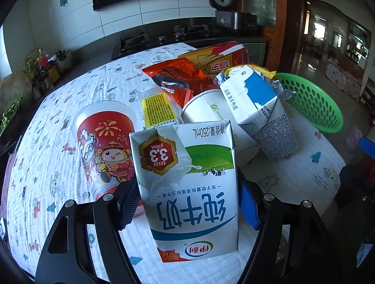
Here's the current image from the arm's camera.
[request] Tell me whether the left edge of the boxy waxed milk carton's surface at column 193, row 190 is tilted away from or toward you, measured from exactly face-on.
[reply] Toward
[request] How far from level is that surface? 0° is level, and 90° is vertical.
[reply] 38°
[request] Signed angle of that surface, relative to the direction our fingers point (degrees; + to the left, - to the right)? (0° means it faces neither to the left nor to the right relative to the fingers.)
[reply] -8
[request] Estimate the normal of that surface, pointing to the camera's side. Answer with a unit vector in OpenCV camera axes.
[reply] [0.13, -0.05, -0.99]
